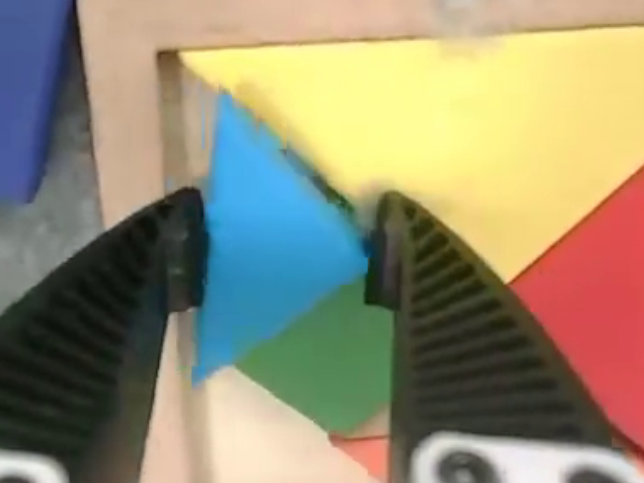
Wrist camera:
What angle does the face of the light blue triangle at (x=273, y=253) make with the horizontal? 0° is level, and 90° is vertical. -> 9°
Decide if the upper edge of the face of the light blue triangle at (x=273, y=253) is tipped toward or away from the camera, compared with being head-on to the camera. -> toward
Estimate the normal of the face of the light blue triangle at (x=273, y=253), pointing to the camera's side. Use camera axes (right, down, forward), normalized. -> x=-0.04, y=0.50, z=-0.87
